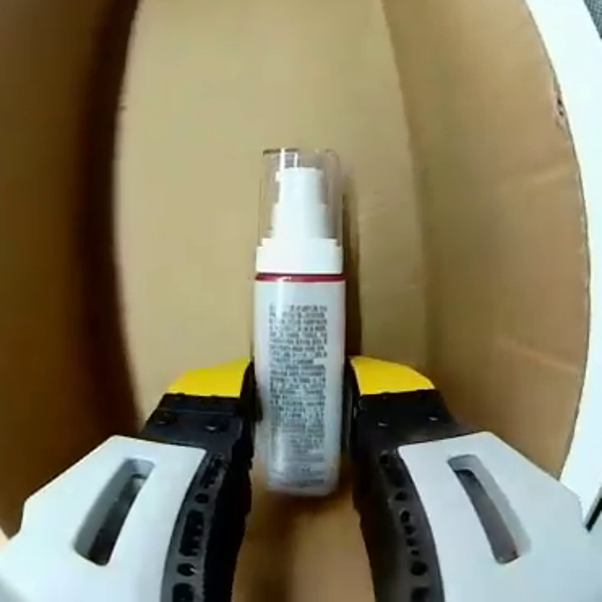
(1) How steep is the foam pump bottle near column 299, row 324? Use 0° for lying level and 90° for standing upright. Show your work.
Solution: Ends: upper column 301, row 150; lower column 297, row 495
Axis, lower to upper (right, down, forward): (0.01, -1.00, 0.09)
Up: (-0.03, 0.15, -0.99)
Result: 14°
